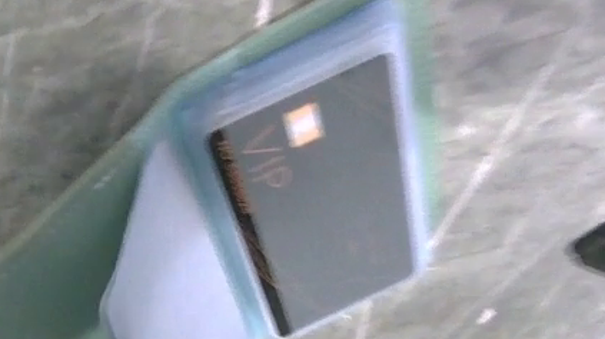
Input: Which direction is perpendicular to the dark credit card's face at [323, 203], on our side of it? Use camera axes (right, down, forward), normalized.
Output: (0.42, 0.45, -0.79)
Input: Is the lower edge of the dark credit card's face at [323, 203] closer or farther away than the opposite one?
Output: Farther away.
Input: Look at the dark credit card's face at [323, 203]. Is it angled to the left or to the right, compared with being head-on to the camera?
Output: Right.
